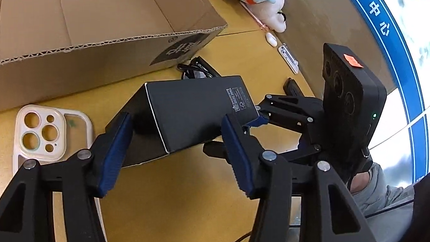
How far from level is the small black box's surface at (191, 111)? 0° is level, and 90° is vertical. 1 deg
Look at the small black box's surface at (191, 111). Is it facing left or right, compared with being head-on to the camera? Right
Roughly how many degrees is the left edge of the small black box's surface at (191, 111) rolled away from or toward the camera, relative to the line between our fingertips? 32 deg toward
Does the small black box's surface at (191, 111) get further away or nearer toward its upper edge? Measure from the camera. Further away
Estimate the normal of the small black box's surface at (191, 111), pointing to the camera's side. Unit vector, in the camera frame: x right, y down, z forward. [0.66, -0.34, -0.67]
